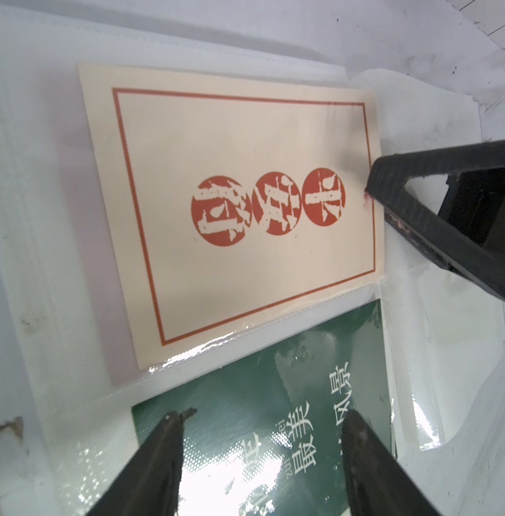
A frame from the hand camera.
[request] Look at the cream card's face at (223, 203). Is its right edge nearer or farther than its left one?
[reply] farther
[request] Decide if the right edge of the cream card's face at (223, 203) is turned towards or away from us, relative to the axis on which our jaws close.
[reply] away
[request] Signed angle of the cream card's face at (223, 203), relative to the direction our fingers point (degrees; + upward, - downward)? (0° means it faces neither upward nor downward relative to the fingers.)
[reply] 26
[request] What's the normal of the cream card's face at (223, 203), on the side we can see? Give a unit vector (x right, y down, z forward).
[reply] [0.50, 0.00, -0.87]
